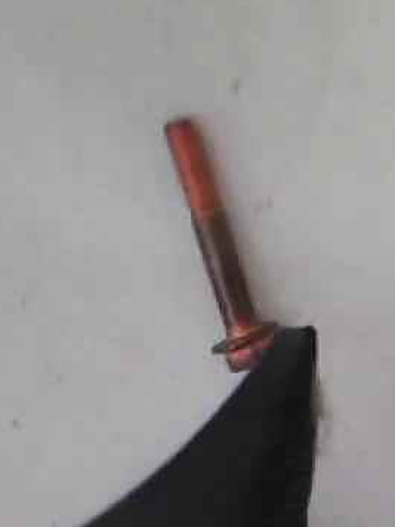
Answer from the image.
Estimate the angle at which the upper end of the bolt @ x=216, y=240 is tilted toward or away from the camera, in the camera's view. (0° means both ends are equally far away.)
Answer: Toward the camera by 7°.
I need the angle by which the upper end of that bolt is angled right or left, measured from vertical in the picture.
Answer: Left by 17°.
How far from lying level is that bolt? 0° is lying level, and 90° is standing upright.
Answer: 5°.
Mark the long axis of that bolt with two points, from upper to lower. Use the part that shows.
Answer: x=179, y=118 and x=255, y=366
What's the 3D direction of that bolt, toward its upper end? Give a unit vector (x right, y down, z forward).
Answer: [-0.30, -0.94, -0.14]
